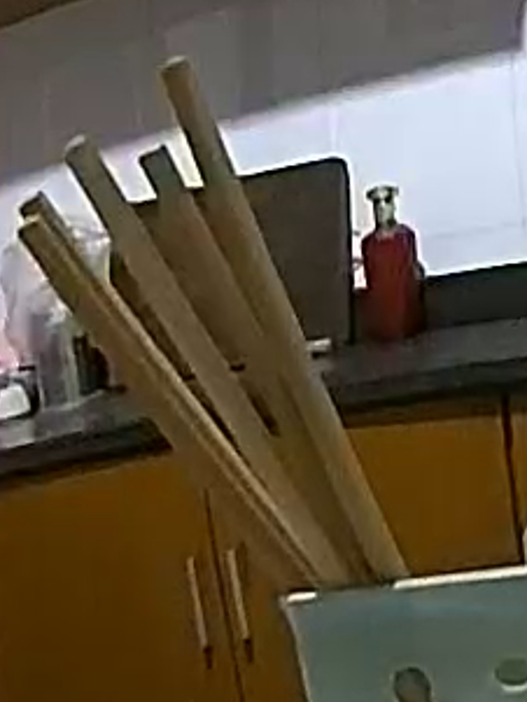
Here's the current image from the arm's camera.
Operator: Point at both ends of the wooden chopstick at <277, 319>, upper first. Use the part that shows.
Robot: <173, 57> and <393, 581>
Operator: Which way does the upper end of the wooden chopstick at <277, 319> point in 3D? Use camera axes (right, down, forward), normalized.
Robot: x=-0.42, y=-0.90, z=-0.10
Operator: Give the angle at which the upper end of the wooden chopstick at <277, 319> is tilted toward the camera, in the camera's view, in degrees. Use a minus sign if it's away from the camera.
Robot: 5
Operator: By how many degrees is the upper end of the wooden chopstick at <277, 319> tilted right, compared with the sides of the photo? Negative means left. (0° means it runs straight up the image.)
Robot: -23
